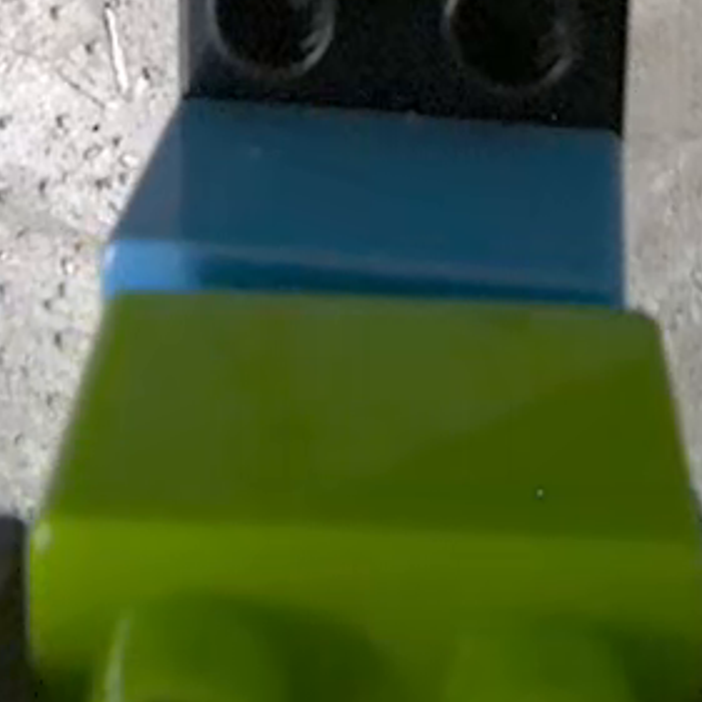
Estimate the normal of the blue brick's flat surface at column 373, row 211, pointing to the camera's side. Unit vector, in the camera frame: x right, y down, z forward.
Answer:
(0.00, -0.82, -0.57)
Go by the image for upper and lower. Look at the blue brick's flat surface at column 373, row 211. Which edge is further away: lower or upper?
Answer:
the upper edge
